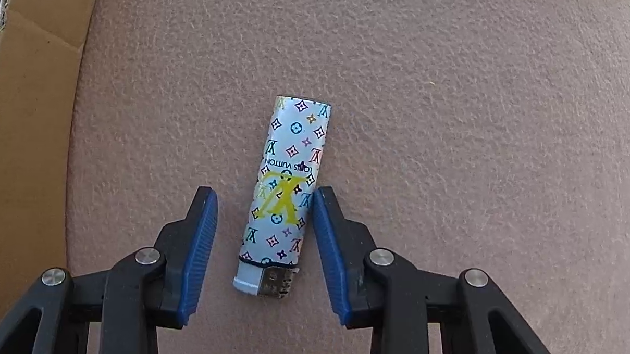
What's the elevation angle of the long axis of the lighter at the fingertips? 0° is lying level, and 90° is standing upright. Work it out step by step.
Ends: lower column 257, row 296; upper column 307, row 98
Axis, upper to lower (right, down, forward): [-0.23, 0.97, -0.03]
Up: [-0.03, -0.01, -1.00]
Result: 2°
